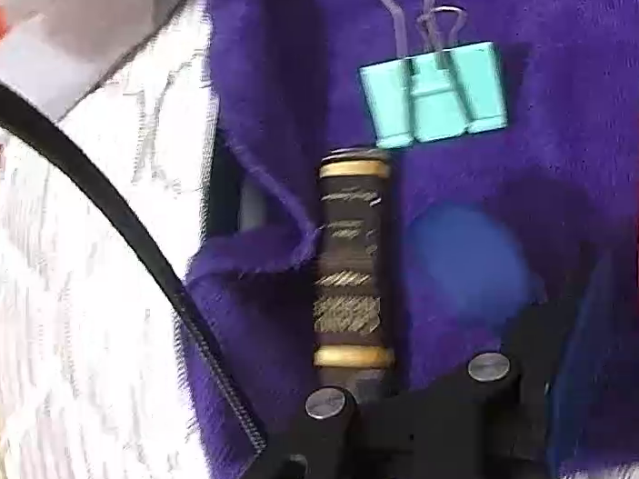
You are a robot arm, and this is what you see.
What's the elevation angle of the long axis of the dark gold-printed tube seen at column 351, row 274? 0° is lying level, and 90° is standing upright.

3 degrees

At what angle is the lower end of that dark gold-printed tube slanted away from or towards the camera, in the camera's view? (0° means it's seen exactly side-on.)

14 degrees towards

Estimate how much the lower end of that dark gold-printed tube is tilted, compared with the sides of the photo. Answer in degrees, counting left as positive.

1

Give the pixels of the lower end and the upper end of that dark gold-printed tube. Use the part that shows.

column 355, row 401 and column 359, row 146

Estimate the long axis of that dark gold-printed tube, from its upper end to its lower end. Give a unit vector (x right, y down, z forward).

(-0.09, 0.96, -0.27)

